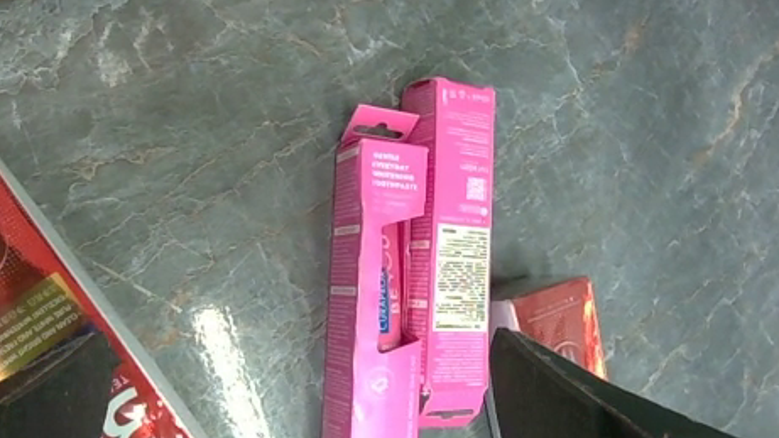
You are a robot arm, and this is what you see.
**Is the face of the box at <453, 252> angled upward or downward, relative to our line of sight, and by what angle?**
up by 2°

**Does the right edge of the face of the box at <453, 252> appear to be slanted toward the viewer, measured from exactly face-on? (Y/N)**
N

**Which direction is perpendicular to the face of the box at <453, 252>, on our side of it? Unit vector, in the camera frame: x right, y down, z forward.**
x=0.52, y=-0.07, z=-0.85

